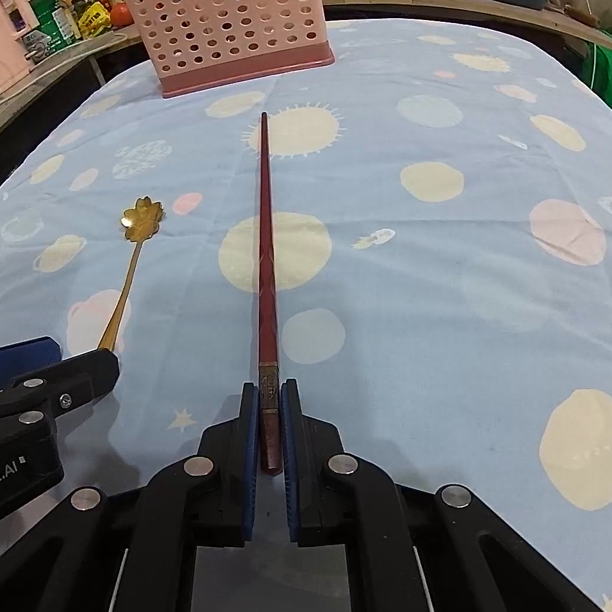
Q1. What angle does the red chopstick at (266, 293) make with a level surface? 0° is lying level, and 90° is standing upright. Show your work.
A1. Ends: upper (264, 112); lower (270, 475)
Axis, lower to upper (right, down, forward): (-0.08, -0.81, 0.58)
Up: (-0.13, -0.55, -0.82)
Result: 1°

